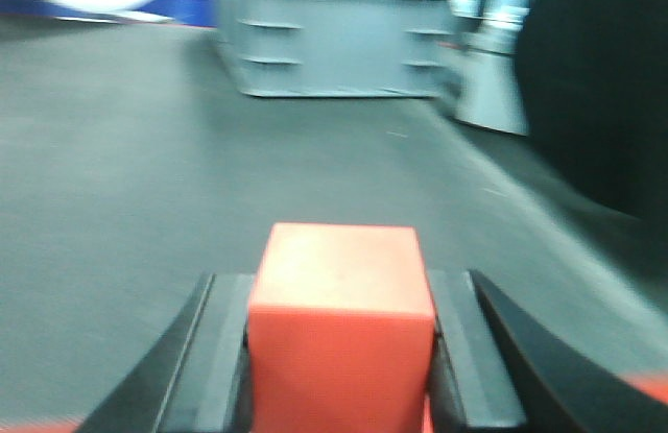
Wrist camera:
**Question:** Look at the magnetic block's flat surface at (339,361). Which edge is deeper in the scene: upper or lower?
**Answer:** Lower.

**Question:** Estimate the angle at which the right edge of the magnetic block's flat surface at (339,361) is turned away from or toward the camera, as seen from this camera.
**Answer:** 0 degrees.

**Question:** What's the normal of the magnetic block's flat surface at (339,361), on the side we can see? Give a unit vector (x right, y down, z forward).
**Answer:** x=0.00, y=0.41, z=-0.91

